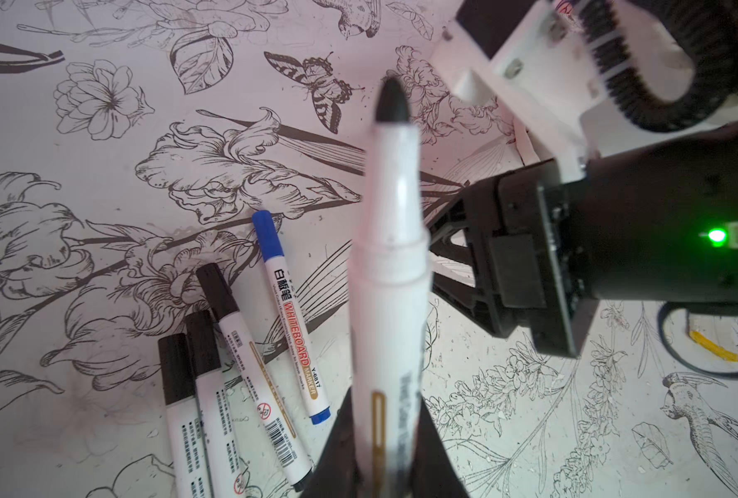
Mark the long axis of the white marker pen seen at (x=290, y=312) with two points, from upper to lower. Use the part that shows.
(x=259, y=210) and (x=322, y=421)
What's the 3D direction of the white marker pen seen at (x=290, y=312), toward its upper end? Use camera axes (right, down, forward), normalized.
(-0.36, -0.90, 0.23)
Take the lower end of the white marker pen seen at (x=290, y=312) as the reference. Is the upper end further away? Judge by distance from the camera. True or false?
True.
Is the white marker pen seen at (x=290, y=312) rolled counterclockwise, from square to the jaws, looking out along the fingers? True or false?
True.
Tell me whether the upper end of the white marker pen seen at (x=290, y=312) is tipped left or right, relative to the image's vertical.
Left.
